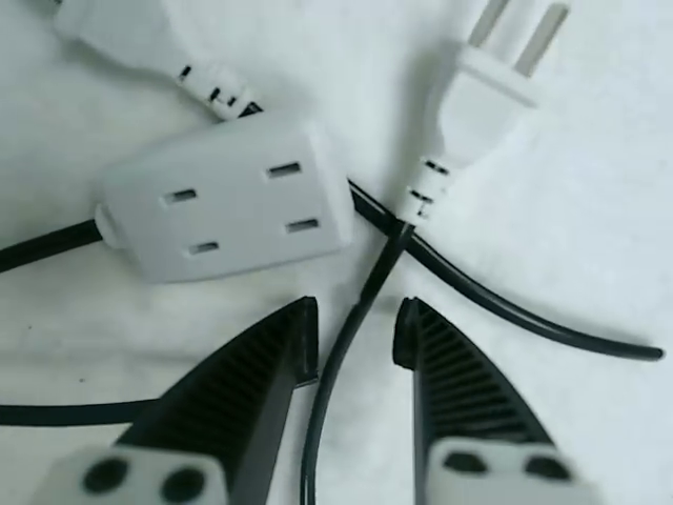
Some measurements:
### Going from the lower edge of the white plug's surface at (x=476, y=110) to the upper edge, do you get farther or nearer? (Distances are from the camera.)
nearer

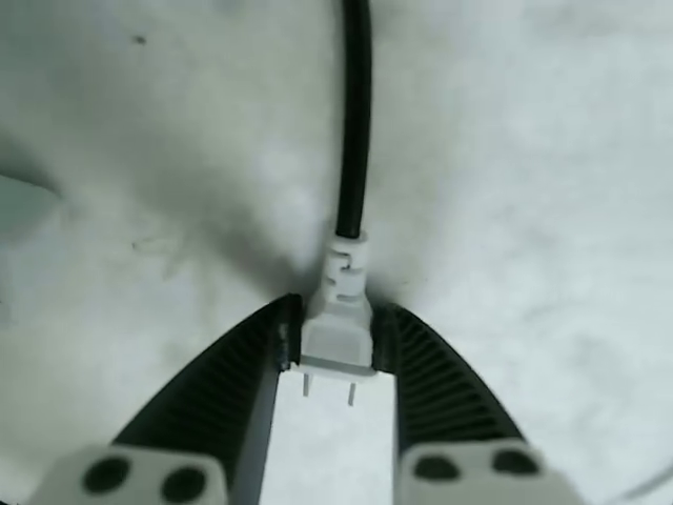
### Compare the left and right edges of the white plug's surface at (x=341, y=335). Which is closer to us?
right

